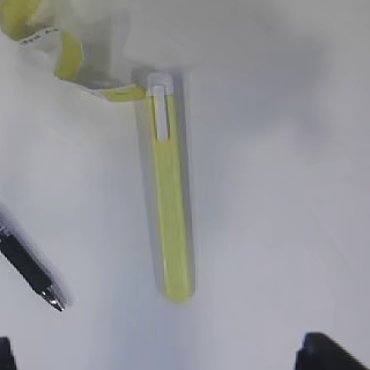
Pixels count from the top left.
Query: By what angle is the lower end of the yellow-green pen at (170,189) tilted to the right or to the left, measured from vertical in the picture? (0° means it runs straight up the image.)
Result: 5 deg to the right
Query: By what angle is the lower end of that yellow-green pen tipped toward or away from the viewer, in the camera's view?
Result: 4 deg away from the viewer
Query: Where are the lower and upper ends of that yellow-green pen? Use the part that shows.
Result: (179,302) and (160,72)
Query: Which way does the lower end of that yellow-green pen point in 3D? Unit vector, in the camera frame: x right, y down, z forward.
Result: (0.08, 1.00, 0.05)
